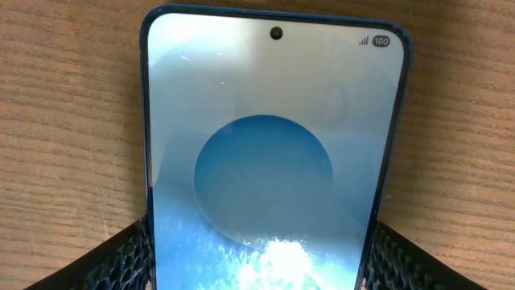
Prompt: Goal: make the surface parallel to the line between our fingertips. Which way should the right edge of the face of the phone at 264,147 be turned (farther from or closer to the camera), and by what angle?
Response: 0°

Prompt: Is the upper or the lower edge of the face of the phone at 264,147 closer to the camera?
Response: upper

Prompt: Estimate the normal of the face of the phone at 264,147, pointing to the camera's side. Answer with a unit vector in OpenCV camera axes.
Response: (-0.01, 0.27, -0.96)

